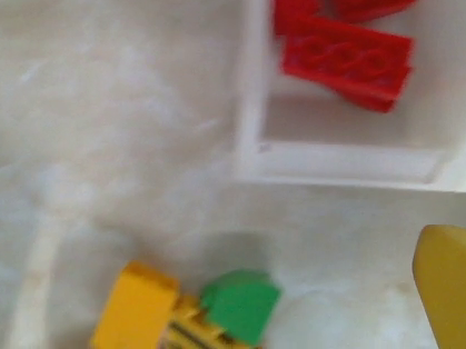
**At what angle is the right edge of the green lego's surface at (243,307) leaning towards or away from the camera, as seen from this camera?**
away from the camera by 6 degrees

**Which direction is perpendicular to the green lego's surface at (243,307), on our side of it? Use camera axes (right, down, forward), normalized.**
[0.08, -0.05, -1.00]

